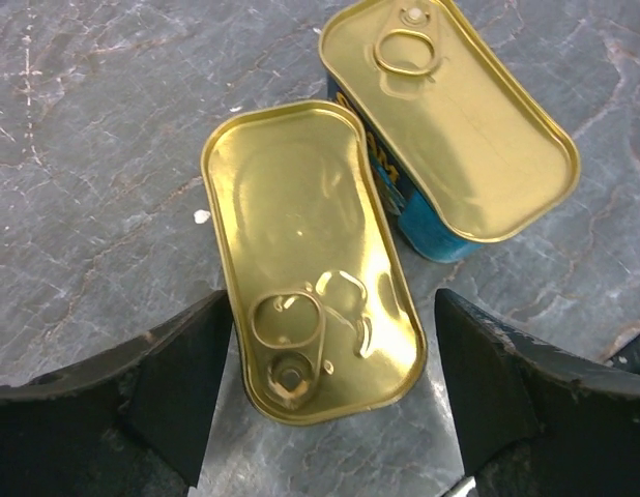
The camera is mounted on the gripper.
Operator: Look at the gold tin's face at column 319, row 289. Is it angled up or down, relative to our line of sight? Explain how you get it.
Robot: Normal (right, down, forward): x=-0.01, y=-0.25, z=-0.97
Result: Up.
